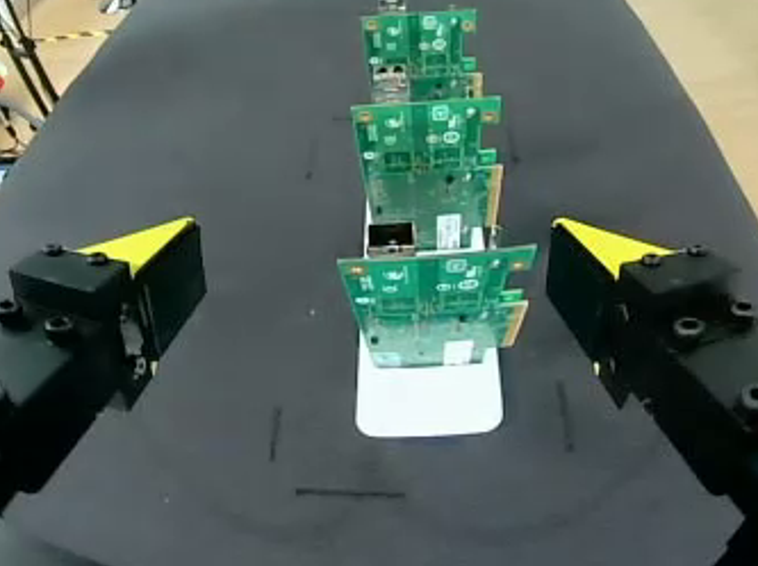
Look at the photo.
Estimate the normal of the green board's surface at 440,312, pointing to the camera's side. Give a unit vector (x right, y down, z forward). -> x=-0.03, y=0.88, z=-0.47
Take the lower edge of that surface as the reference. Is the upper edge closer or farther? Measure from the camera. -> Closer
